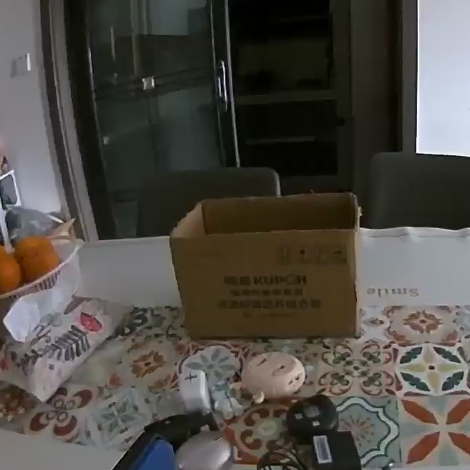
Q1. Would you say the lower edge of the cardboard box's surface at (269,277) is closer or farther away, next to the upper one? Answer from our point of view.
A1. Farther away.

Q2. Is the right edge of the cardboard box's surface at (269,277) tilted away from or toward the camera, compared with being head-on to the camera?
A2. Toward the camera.

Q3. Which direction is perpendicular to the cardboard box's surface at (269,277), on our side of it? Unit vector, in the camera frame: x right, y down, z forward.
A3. (-0.22, 0.39, -0.89)

